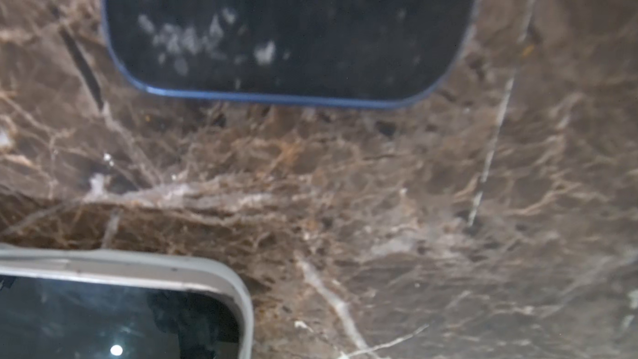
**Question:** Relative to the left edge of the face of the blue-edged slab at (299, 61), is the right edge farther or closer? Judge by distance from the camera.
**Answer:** farther

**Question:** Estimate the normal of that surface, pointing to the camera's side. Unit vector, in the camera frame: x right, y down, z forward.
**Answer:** x=0.26, y=0.07, z=-0.96

